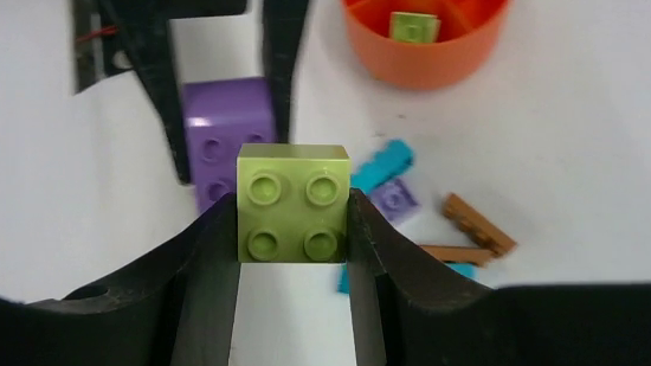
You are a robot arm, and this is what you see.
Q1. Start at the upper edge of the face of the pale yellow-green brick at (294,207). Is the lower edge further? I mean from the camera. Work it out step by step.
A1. Normal (right, down, forward): (0.06, 0.17, -0.98)
Result: Yes

